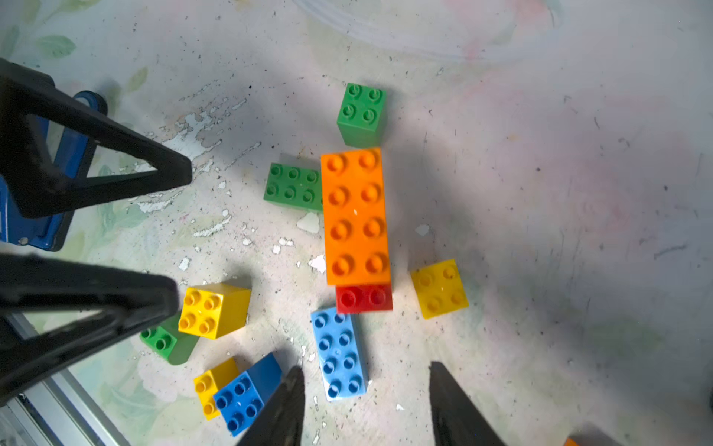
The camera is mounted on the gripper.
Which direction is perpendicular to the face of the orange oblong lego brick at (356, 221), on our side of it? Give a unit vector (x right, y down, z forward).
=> x=-0.07, y=-0.14, z=-0.99
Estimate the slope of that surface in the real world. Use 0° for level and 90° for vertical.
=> 3 deg
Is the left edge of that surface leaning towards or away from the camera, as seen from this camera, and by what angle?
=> Away from the camera by 4 deg
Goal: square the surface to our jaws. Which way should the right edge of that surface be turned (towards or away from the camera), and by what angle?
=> Turn it away from the camera by 3 deg
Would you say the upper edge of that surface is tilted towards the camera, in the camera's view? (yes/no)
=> No
